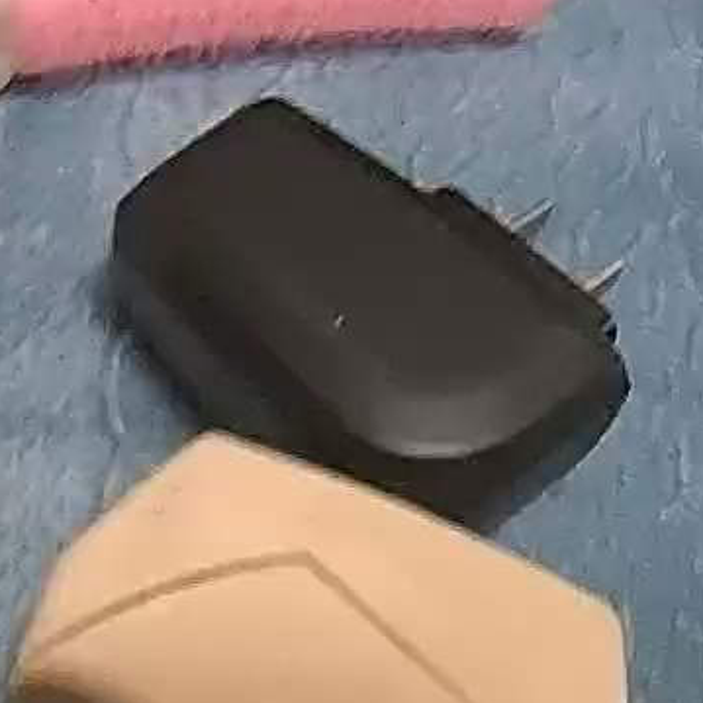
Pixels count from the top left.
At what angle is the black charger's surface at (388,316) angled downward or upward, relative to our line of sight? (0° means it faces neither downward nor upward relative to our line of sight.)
34° upward
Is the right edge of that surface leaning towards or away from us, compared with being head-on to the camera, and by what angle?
8° away from us
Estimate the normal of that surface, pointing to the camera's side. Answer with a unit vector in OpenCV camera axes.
[0.09, -0.53, -0.85]
